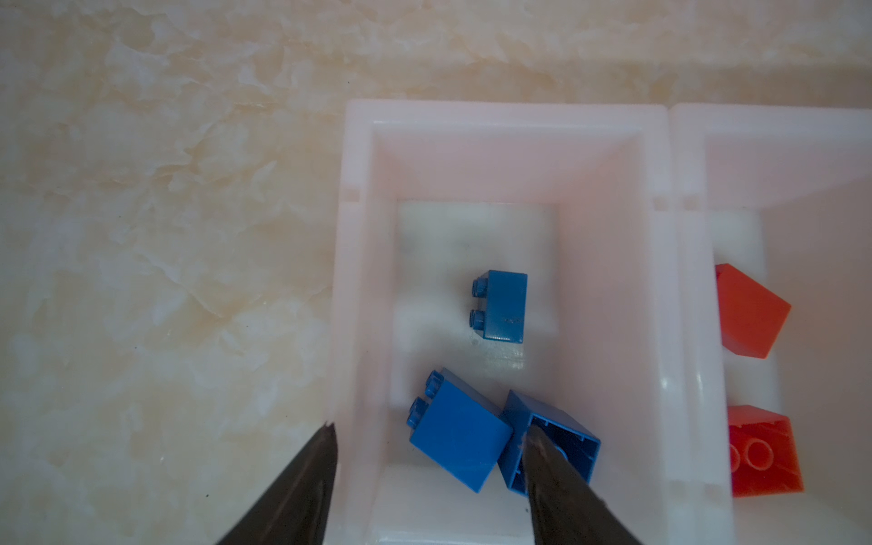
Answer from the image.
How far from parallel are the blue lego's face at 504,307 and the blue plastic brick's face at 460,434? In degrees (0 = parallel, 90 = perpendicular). 3°
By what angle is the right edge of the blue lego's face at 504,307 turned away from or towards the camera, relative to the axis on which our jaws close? towards by 5°
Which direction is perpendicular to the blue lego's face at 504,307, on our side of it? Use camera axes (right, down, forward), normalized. [-0.05, -0.08, -1.00]
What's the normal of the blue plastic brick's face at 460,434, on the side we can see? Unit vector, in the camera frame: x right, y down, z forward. [-0.01, -0.11, -0.99]
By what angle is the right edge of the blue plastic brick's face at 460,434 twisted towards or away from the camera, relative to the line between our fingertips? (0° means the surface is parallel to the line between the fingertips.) towards by 2°
